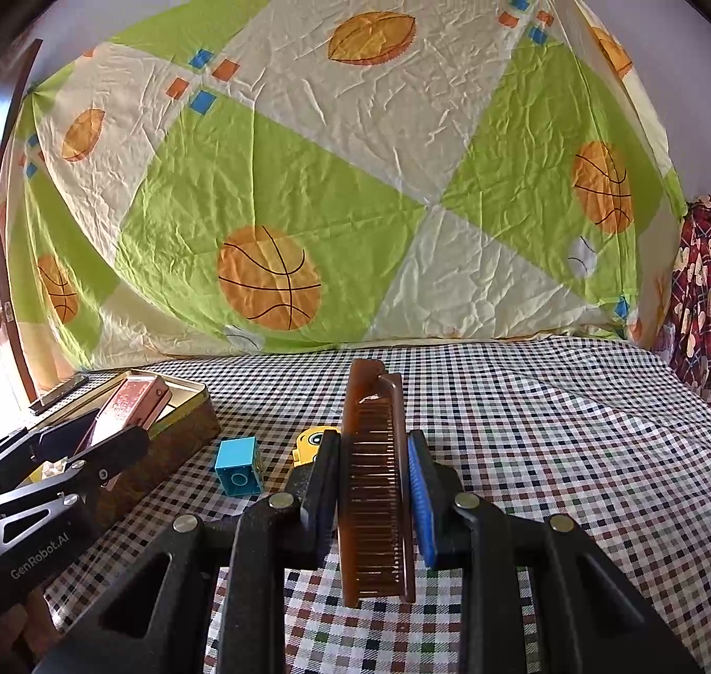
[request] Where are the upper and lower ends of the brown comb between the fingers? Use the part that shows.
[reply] <375, 358> and <374, 607>
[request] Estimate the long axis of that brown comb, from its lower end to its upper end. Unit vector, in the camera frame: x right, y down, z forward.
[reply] (0.04, -0.73, 0.68)
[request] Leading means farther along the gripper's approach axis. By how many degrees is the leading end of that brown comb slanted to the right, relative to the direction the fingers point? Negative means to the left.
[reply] 1
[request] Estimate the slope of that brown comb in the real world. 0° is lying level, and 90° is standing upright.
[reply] 28°
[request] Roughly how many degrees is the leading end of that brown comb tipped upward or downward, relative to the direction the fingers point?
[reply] Upward by 36°
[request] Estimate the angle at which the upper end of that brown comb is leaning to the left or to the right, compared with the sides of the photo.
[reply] 0°
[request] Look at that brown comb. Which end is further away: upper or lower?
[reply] The upper end
